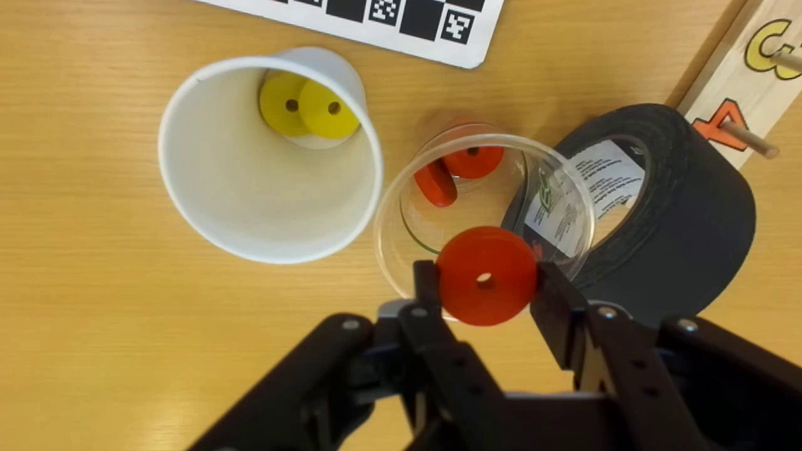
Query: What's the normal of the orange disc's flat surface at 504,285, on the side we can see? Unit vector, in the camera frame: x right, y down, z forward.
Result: [-0.04, 0.20, -0.98]
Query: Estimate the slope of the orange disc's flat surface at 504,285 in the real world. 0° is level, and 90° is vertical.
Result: 20°
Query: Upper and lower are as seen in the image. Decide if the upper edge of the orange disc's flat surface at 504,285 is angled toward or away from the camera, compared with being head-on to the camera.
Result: toward
